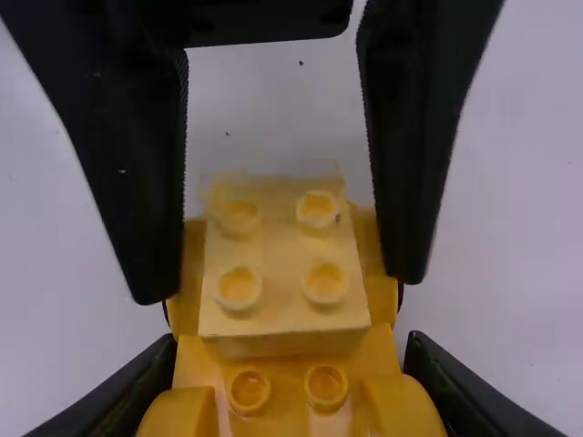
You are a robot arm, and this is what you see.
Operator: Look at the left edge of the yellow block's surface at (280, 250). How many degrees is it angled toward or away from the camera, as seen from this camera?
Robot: away from the camera by 2°
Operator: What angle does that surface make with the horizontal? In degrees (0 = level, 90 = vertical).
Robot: 6°
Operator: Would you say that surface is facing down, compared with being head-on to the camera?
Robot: no
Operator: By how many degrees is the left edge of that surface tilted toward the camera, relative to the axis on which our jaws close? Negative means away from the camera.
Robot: 0
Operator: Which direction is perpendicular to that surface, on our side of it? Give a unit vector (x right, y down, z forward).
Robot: [-0.01, -0.53, -0.85]
